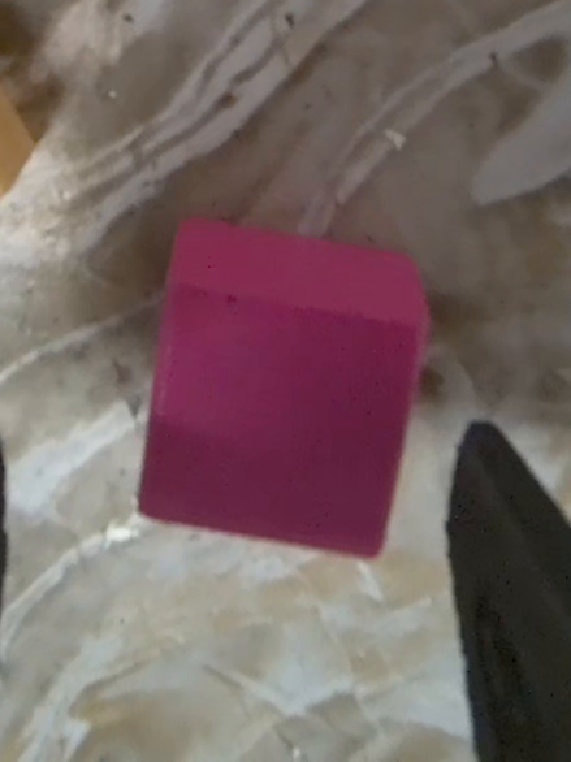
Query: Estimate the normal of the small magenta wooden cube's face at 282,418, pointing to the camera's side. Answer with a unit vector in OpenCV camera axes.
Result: x=0.02, y=0.57, z=-0.82
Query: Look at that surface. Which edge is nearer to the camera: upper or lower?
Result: Upper.
